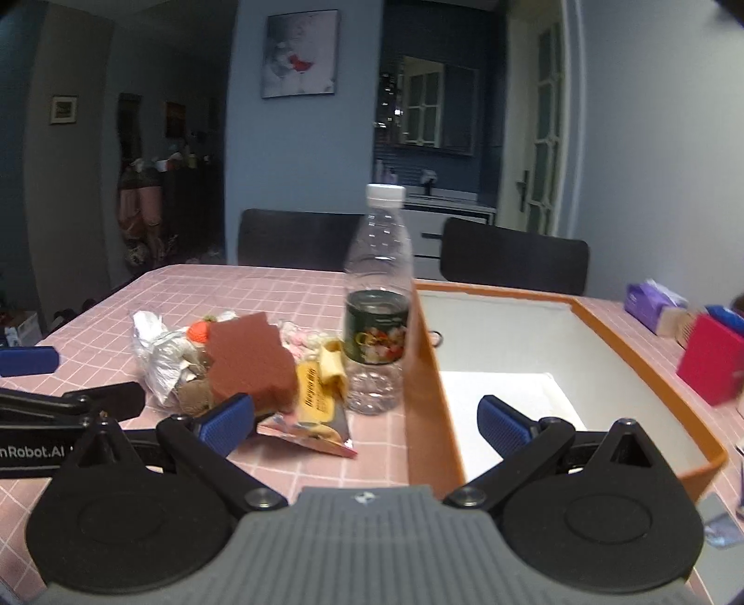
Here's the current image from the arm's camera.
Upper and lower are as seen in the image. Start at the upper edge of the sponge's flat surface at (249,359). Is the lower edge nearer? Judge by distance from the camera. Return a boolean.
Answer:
True
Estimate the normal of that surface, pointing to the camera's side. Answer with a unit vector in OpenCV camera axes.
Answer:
x=0.01, y=-0.86, z=-0.51
